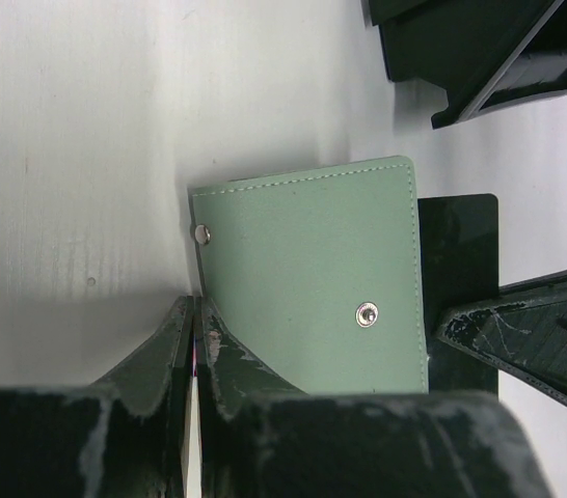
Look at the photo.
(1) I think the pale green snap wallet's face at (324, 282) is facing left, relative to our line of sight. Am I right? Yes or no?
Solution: no
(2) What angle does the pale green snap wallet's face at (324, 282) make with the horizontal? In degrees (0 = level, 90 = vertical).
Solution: 21 degrees
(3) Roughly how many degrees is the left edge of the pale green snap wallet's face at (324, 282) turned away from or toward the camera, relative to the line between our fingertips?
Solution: toward the camera by 10 degrees
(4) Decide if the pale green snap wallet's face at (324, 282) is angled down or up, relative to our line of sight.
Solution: down
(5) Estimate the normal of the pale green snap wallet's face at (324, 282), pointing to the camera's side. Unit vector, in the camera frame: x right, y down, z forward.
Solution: x=0.35, y=0.08, z=-0.93
